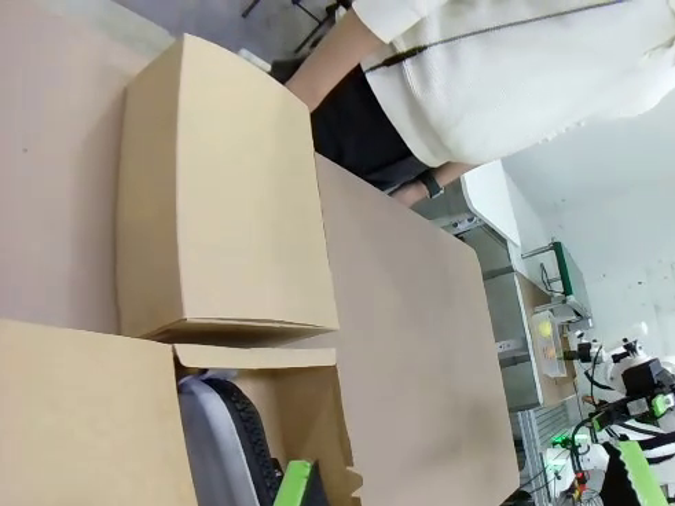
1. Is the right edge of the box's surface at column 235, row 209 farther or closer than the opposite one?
Farther
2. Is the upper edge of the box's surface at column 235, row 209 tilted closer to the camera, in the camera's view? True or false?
False
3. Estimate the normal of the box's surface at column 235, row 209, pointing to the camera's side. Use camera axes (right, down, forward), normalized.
[0.80, -0.28, -0.52]
